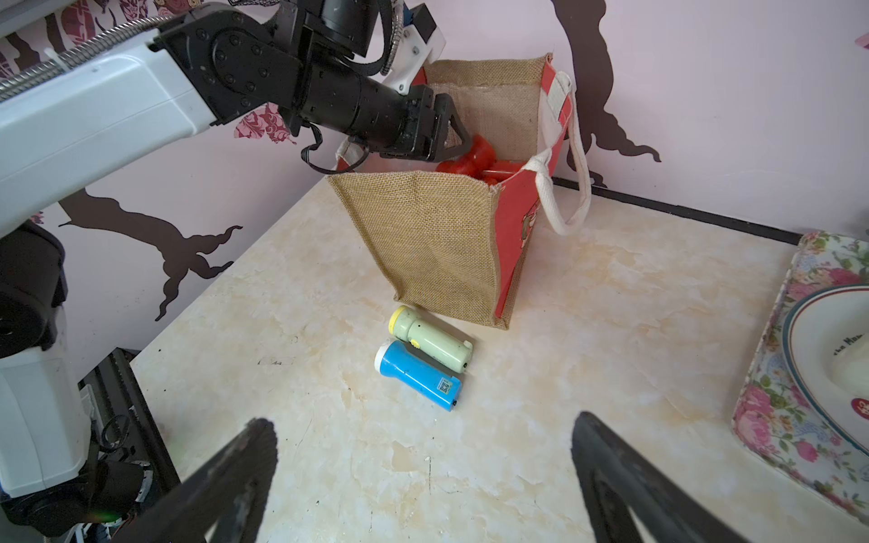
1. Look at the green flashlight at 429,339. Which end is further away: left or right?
left
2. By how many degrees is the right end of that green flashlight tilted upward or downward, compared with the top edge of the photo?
down by 32°
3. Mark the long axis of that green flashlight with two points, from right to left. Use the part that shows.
467,363 and 392,315
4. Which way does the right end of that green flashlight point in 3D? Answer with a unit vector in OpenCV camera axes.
[0.83, 0.40, -0.39]
